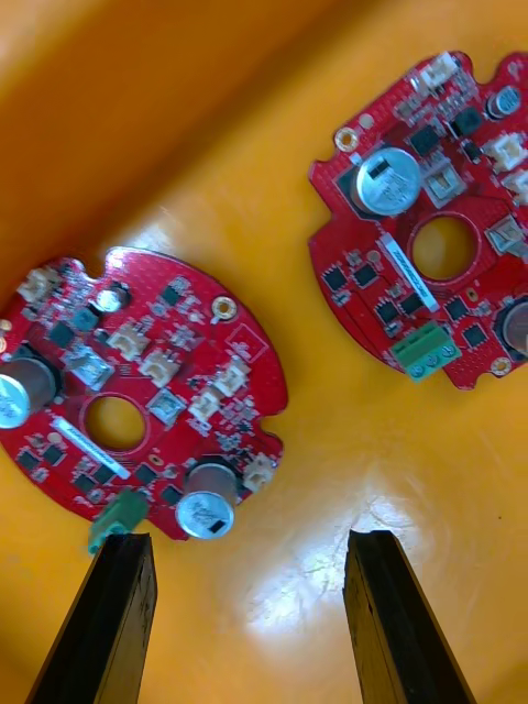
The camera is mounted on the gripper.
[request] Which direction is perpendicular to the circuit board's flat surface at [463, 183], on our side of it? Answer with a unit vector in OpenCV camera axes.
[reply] x=-0.08, y=0.30, z=-0.95
